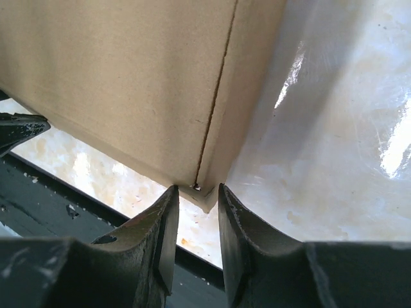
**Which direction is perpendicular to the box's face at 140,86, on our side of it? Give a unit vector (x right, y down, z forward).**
[-0.45, 0.38, -0.81]

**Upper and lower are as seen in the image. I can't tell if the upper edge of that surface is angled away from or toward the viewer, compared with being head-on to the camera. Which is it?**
toward

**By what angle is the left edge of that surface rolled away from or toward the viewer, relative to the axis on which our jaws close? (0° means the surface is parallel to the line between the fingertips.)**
27 degrees away

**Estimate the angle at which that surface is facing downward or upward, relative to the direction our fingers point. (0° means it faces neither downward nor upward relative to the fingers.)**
24 degrees up

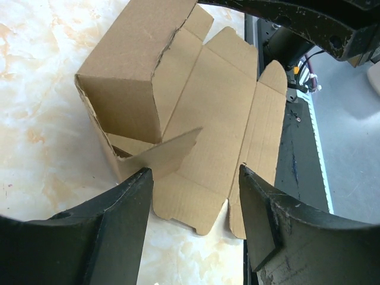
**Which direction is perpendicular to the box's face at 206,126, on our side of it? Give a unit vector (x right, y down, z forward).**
[0.43, -0.40, -0.81]

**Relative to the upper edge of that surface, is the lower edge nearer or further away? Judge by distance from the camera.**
nearer

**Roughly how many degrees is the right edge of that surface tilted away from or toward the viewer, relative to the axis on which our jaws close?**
27 degrees away

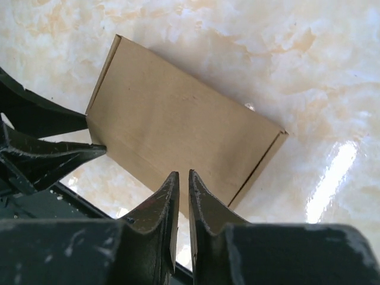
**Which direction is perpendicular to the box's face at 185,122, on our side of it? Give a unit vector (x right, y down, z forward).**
[-0.35, 0.03, -0.94]

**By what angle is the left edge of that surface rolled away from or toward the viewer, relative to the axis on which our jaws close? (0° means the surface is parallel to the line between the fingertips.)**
21 degrees away

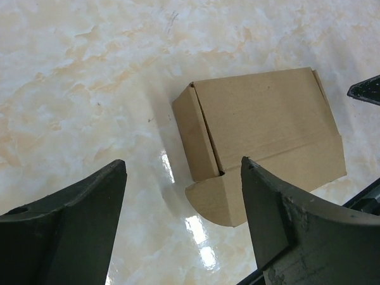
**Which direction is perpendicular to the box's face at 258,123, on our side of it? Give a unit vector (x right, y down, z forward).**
[0.40, -0.23, -0.89]

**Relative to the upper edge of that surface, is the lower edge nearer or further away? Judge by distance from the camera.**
nearer

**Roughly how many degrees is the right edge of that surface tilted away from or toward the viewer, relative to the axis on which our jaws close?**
23 degrees away

